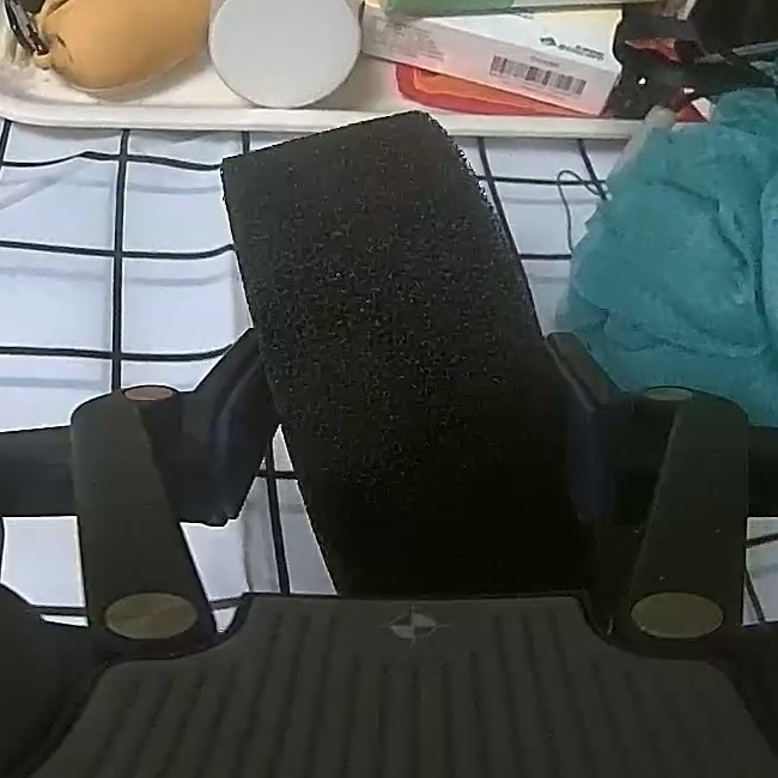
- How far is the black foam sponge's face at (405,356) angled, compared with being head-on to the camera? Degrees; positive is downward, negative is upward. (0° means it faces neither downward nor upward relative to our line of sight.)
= -22
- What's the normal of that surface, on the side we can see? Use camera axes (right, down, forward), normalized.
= (-0.03, -0.33, -0.94)
